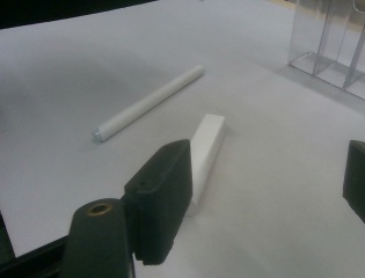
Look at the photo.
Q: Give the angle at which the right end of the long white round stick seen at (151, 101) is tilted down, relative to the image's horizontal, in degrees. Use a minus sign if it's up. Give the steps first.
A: Ends: right (203, 68); left (94, 138)
Result: -33
